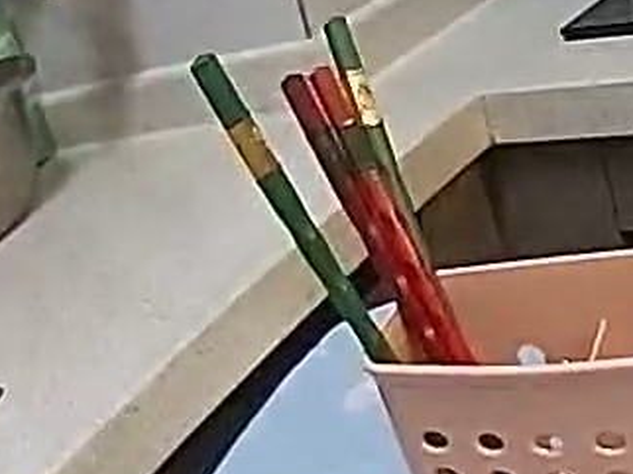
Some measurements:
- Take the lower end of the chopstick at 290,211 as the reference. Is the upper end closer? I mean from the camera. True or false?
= True.
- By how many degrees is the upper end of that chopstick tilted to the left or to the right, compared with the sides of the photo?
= Left by 31 degrees.
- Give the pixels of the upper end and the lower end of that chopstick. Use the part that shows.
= 198,55 and 387,365
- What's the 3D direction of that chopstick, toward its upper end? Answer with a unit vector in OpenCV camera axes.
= (-0.52, -0.82, -0.24)
